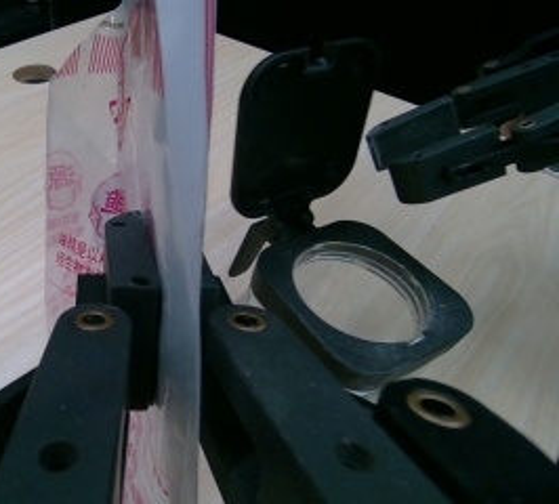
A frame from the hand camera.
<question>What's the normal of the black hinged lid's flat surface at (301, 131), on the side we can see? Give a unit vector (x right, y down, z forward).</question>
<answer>(0.64, 0.54, -0.55)</answer>
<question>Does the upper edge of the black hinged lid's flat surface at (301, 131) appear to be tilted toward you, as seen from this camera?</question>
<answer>Yes</answer>
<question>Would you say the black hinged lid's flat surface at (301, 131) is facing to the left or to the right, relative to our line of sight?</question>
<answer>To the right</answer>
